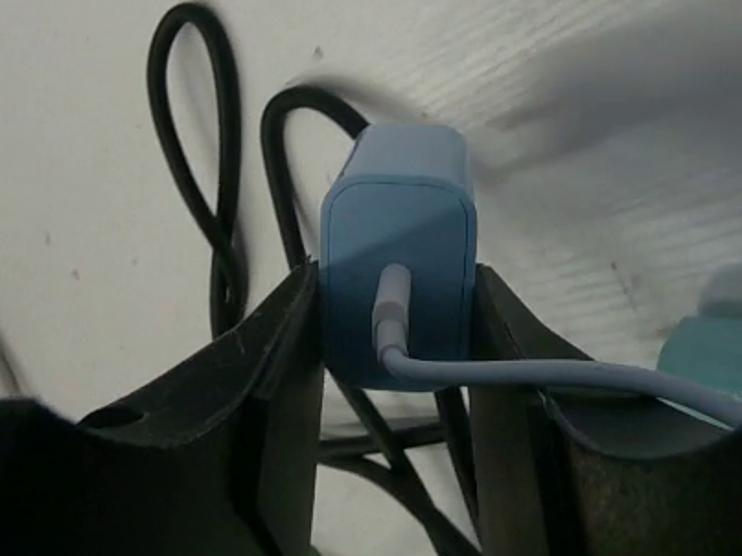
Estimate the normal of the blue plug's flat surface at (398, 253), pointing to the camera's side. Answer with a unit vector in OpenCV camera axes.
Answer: (-0.11, 0.39, -0.92)
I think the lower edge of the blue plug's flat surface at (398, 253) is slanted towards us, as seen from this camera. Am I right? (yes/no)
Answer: No.
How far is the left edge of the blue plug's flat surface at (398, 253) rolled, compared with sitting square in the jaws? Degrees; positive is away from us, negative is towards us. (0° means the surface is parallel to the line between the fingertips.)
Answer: 4
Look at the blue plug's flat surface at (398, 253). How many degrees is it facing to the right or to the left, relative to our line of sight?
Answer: To the left by 4°.
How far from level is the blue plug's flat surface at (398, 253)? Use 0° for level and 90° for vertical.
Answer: 35°.
